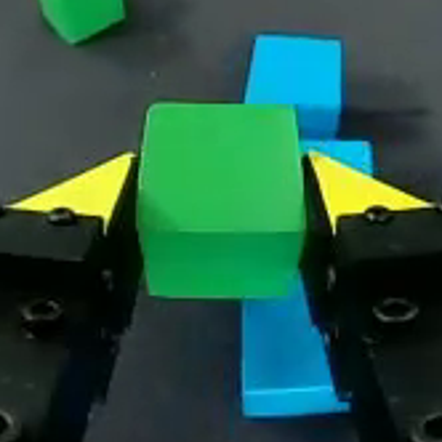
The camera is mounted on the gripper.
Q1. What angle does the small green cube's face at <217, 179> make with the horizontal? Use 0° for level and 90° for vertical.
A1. 5°

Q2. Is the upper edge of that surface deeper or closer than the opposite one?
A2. Deeper

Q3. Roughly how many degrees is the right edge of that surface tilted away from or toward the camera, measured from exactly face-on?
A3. 0°

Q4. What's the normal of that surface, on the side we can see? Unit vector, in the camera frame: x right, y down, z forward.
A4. x=0.01, y=-0.49, z=-0.87

